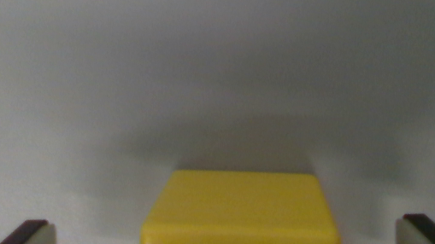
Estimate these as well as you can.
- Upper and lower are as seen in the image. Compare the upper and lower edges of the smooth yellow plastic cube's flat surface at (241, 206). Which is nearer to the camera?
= The lower edge.
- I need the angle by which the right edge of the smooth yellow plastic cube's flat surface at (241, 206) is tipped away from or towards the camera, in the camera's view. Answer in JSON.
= {"direction": "away", "degrees": 3}
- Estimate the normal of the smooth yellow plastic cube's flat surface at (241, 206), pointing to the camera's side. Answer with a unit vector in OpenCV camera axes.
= x=0.01, y=-0.98, z=-0.21
